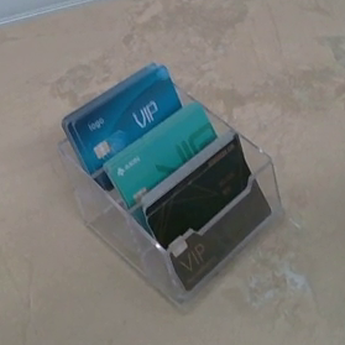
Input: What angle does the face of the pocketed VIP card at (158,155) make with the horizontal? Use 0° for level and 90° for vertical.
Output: 46°
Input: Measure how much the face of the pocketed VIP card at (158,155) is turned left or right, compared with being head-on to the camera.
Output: Right by 31°
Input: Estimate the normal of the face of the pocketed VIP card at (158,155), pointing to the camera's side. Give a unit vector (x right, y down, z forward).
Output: x=0.54, y=-0.10, z=-0.84
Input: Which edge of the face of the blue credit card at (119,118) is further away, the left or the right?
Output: Right
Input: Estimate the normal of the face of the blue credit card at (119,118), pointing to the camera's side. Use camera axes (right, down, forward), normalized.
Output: x=0.61, y=0.07, z=-0.79
